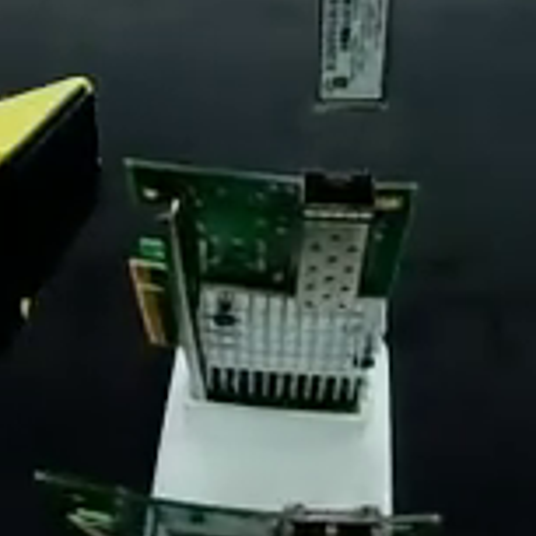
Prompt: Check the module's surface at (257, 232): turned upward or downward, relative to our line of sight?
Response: down

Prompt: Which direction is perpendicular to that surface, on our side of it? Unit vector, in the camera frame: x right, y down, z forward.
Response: (-0.12, 0.79, -0.60)

